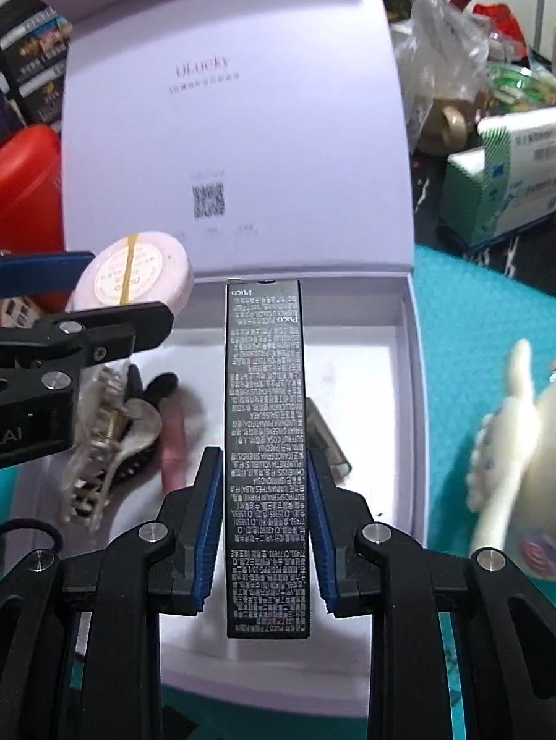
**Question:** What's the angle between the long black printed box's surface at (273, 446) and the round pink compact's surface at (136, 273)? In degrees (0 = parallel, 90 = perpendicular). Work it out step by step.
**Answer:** Normal (right, down, forward): (-0.02, -0.30, -0.95)
Other normal: (-0.14, -0.35, -0.93)
Result: 8°.

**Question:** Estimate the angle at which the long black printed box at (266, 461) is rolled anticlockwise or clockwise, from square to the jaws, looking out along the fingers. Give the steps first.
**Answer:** Ends: upper (265, 280); lower (268, 639)
Axis, lower to upper (right, down, forward): (-0.02, -0.95, 0.31)
Fingers: (-0.03, -0.29, 0.96)
Result: Anticlockwise by 1°.

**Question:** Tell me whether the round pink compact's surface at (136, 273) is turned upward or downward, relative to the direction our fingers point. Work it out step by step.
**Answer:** Normal (right, down, forward): (-0.14, -0.35, -0.93)
Fingers: (-0.03, -0.29, 0.96)
Result: Up.

